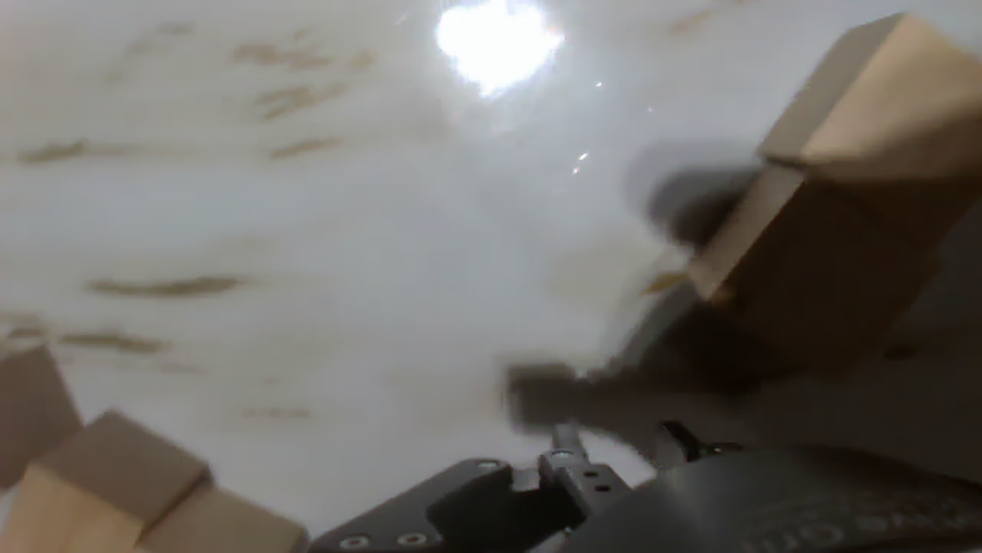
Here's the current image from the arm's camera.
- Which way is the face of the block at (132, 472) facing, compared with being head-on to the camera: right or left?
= Right
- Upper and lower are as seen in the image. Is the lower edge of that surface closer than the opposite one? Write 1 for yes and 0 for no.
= 1
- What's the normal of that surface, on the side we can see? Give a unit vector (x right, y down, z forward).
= x=0.49, y=-0.84, z=-0.24
